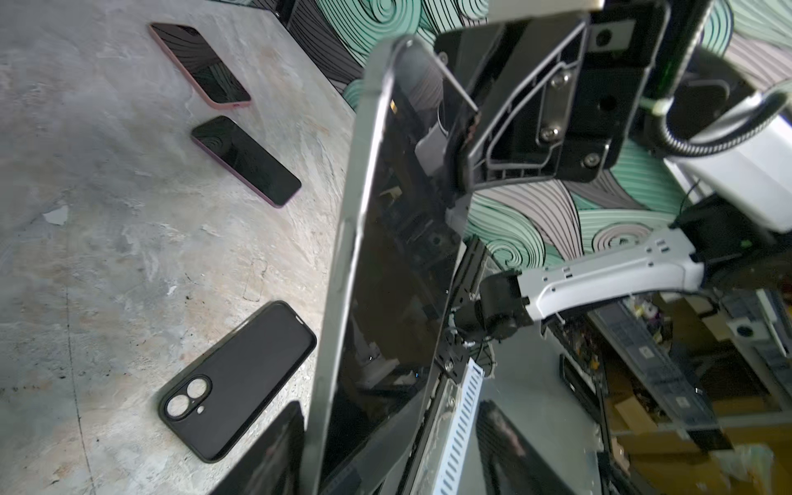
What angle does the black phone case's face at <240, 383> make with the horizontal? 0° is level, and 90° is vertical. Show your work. Normal (right, down, forward): [0.62, -0.48, -0.62]
Up: [0.60, -0.49, -0.63]
Result: 1°.
